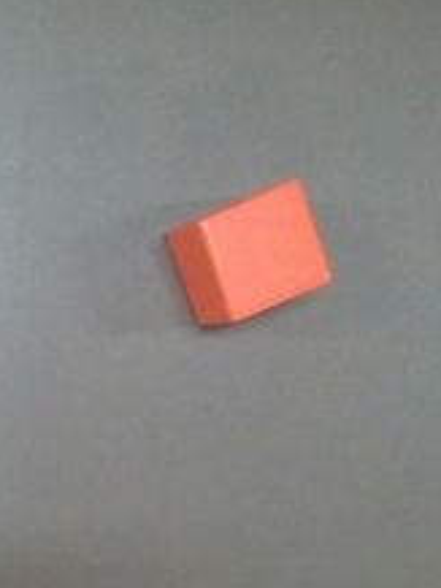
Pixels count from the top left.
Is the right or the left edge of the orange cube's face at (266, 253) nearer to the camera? left
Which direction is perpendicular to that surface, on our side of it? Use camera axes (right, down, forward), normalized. (0.31, -0.06, -0.95)
